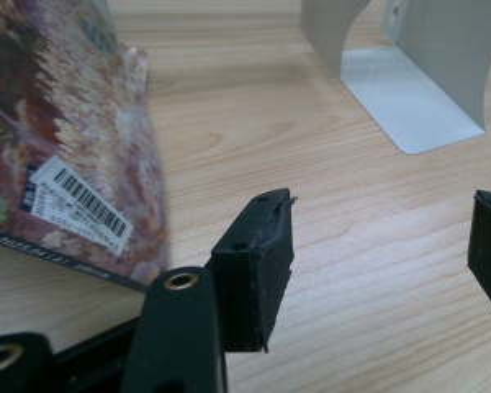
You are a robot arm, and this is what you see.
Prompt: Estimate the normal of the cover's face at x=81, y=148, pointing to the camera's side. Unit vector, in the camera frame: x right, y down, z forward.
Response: x=0.85, y=-0.46, z=-0.26

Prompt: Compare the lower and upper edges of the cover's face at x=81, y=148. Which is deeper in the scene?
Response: the upper edge

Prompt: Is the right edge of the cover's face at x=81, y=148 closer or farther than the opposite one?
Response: farther

